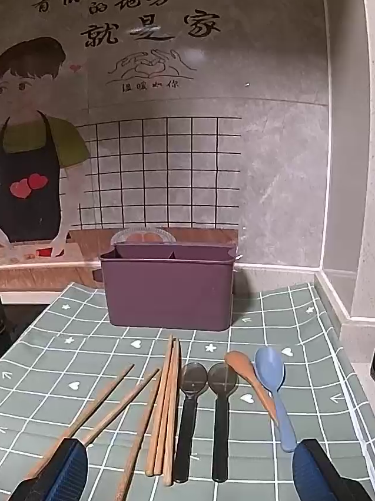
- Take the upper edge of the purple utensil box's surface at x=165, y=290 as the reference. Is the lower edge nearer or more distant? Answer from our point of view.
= more distant
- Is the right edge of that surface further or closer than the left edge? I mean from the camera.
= closer
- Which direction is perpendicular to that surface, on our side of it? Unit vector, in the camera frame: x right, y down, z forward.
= x=-0.15, y=0.29, z=-0.94
